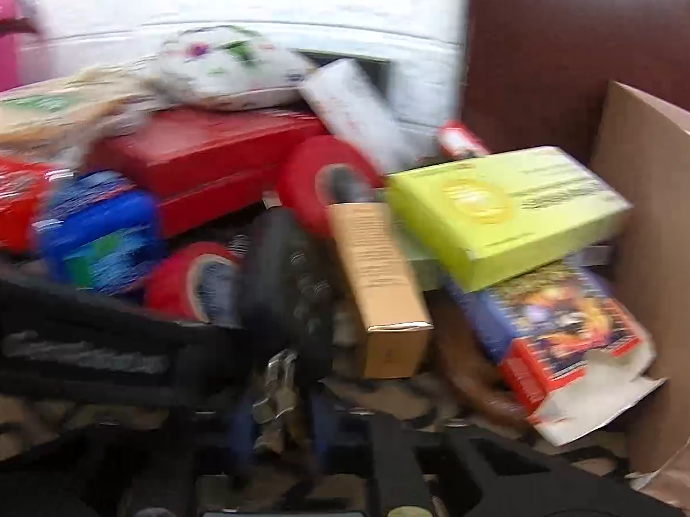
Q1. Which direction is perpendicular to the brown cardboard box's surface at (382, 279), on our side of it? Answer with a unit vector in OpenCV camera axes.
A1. (0.20, -0.72, -0.66)

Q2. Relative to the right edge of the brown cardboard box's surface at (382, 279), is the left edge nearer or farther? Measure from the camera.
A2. nearer

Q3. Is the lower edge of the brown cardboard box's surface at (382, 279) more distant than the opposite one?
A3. no

